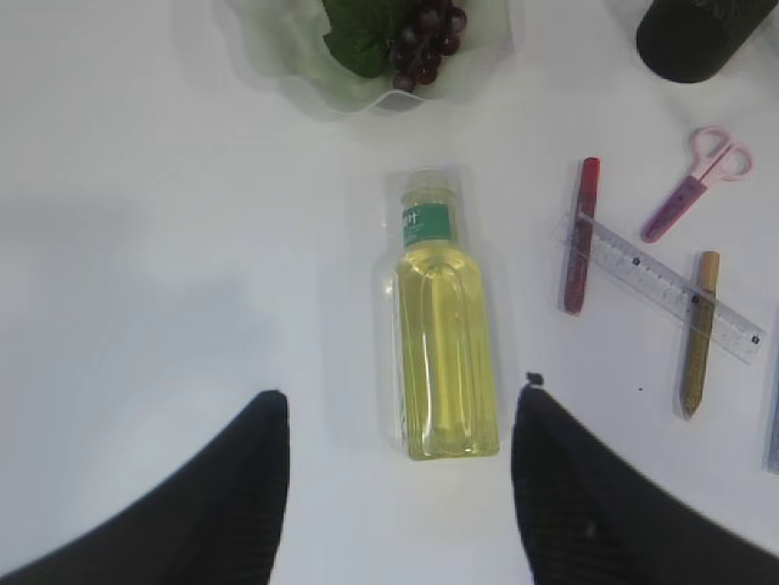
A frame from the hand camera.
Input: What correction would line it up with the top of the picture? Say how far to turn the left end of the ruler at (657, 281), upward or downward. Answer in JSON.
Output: {"turn": "down", "degrees": 34}
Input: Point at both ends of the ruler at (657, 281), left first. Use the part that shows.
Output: (566, 219) and (760, 352)
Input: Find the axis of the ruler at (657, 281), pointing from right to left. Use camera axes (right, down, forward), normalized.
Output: (-0.78, -0.60, 0.16)
